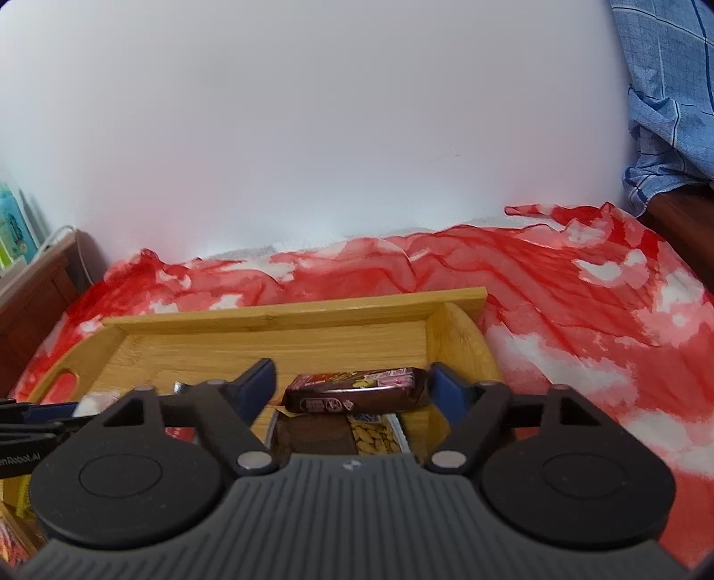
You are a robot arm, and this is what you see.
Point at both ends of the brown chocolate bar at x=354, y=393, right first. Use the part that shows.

x=426, y=388 and x=282, y=395

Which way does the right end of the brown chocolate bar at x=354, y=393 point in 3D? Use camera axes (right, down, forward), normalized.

x=0.97, y=-0.13, z=-0.23

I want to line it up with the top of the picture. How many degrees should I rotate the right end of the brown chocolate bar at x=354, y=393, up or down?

turn it 3° down

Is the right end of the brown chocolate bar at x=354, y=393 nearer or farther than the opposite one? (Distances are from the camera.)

nearer

